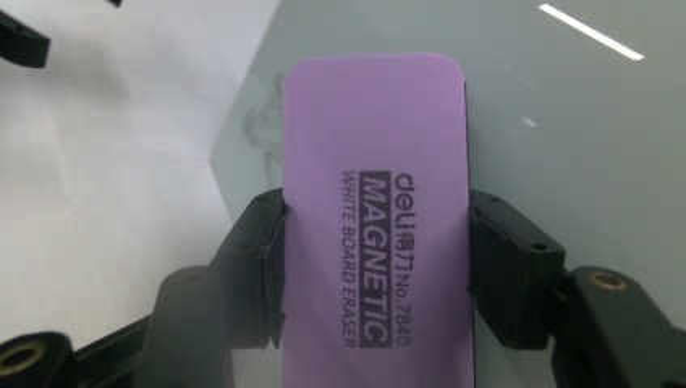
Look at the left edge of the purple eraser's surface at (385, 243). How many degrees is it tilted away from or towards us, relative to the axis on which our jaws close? away from us by 7 degrees
